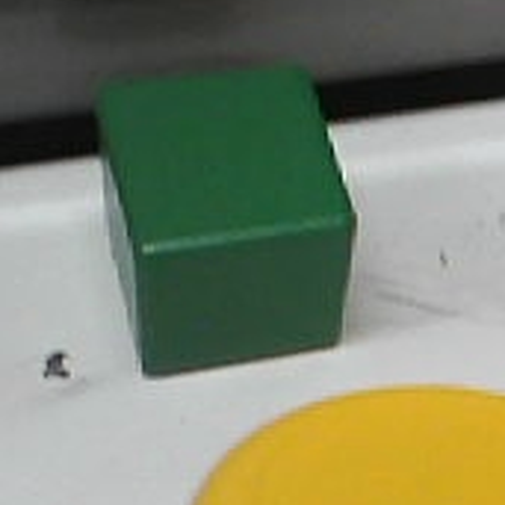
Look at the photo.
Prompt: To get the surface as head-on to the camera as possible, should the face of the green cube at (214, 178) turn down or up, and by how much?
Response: turn it 38 deg down

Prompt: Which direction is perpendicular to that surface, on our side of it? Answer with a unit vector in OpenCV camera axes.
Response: x=0.02, y=-0.57, z=-0.82

